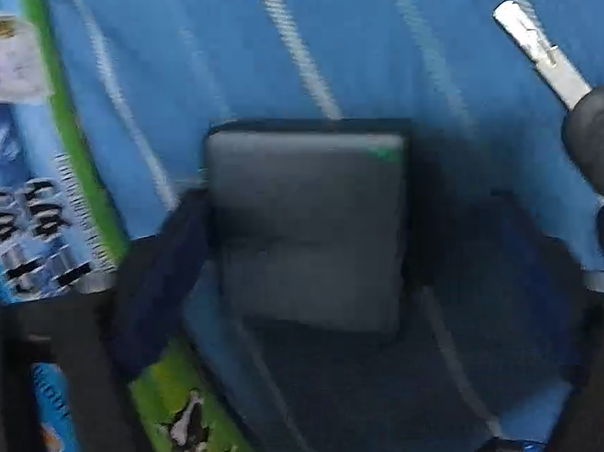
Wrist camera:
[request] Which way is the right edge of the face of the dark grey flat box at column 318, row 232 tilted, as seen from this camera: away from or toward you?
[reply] Toward me
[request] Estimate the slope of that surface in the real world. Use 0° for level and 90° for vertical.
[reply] 3 degrees
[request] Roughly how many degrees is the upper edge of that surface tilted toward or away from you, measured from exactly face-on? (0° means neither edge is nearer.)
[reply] Toward me by 24 degrees
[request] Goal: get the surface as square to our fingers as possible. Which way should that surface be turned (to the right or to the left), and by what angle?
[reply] Turn it to the right by 8 degrees
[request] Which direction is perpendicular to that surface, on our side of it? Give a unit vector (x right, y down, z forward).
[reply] (-0.23, 0.38, -0.90)
